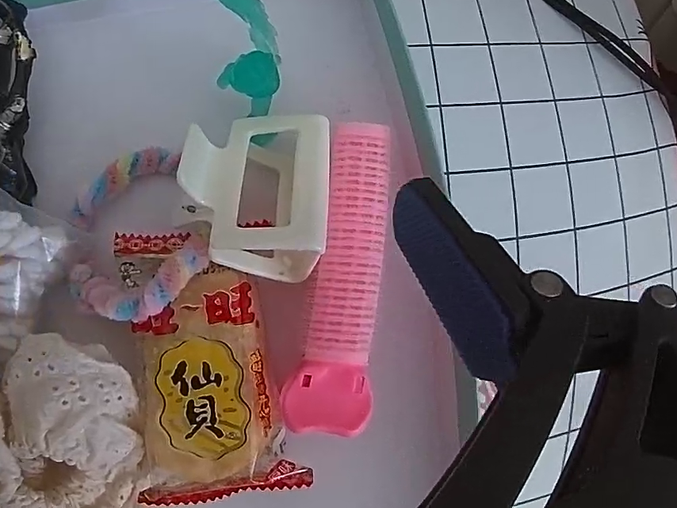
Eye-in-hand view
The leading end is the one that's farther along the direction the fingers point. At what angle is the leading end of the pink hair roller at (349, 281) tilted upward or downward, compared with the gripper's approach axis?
Up by 43°
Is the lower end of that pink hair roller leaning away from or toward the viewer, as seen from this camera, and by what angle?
Toward by 7°
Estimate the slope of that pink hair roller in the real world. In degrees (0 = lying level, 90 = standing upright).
2°
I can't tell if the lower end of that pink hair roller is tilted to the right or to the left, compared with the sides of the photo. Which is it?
Left
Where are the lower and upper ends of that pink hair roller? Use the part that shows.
(317, 434) and (367, 123)
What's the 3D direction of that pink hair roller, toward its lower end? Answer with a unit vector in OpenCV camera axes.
(-0.12, 0.98, -0.16)
